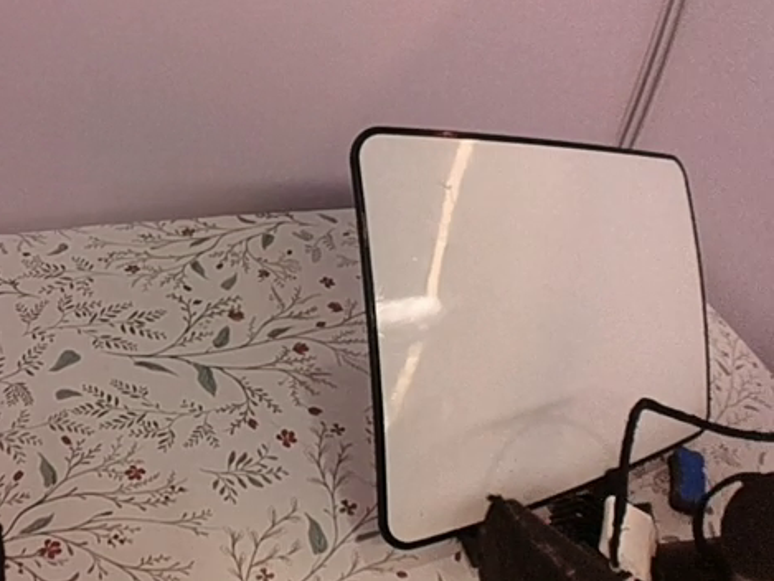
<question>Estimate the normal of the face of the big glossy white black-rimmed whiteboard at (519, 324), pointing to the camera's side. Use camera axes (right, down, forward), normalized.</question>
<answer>(0.47, -0.08, -0.88)</answer>
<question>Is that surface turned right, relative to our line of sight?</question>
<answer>yep</answer>
